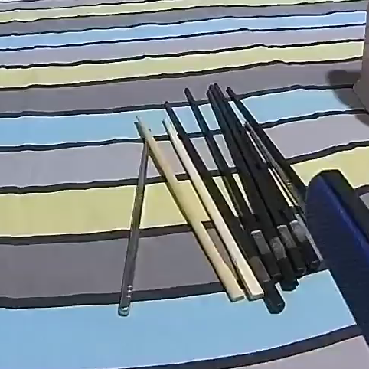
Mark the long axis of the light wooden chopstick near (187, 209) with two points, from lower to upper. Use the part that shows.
(239, 299) and (136, 118)
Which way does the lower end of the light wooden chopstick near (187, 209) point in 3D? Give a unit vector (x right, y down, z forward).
[0.36, 0.61, -0.70]
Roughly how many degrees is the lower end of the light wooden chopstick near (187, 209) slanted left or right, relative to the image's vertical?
Right by 30°
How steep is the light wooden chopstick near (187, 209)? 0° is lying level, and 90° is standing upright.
0°
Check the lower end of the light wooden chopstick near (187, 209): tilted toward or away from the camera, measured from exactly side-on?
Toward the camera
